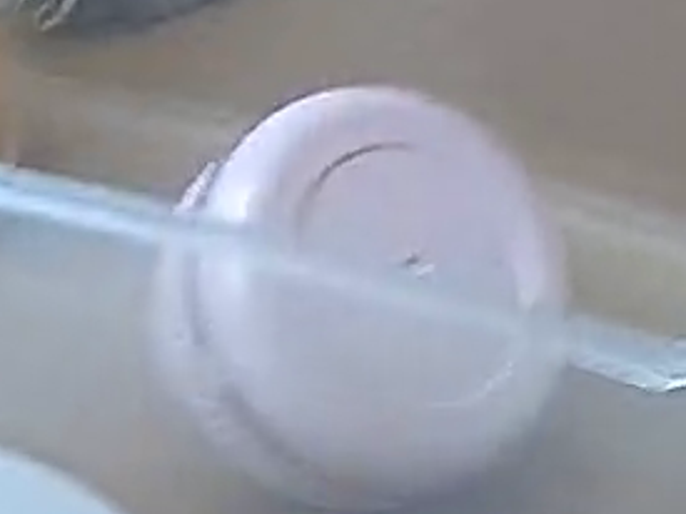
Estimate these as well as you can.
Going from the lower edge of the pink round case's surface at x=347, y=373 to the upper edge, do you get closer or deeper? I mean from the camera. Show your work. Normal (right, down, forward): x=-0.38, y=0.56, z=-0.74
Result: closer
